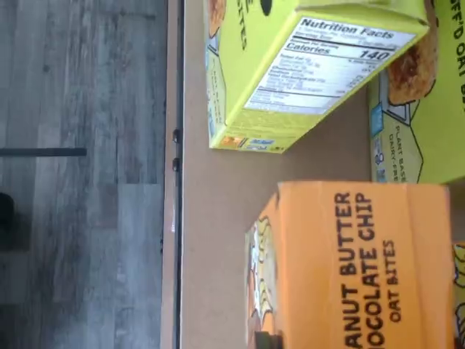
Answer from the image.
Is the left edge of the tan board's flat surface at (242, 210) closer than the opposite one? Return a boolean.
True
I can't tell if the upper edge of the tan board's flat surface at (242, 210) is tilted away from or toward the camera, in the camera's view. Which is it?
Away from the camera.
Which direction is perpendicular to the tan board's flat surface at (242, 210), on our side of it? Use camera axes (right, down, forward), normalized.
[0.15, -0.24, -0.96]
